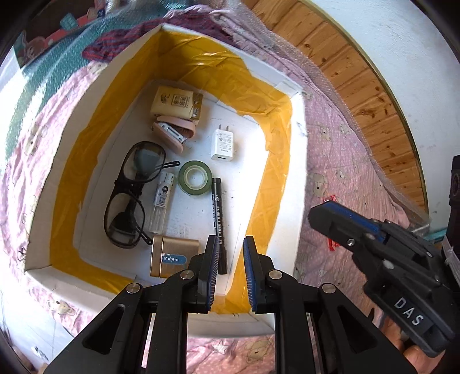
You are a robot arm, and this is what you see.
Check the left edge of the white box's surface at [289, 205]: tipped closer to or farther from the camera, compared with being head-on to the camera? Farther from the camera
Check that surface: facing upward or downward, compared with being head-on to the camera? Upward
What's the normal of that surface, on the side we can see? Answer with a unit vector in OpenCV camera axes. (-0.91, -0.32, -0.26)
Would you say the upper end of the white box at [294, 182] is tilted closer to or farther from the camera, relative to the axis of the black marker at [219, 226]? Farther from the camera
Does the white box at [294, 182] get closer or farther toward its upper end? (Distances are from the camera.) Farther
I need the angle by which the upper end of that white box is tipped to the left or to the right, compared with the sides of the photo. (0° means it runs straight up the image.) 7° to the right
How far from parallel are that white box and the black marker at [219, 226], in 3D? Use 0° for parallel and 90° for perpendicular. 22°
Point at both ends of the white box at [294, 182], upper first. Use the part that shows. [299, 91] and [278, 272]
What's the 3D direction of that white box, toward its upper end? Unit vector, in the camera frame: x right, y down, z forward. (0.23, -0.92, 0.30)
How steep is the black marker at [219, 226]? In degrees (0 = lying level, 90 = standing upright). 1°
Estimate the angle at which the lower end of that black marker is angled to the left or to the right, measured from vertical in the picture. 6° to the right
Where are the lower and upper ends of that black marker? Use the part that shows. [225, 274] and [214, 177]
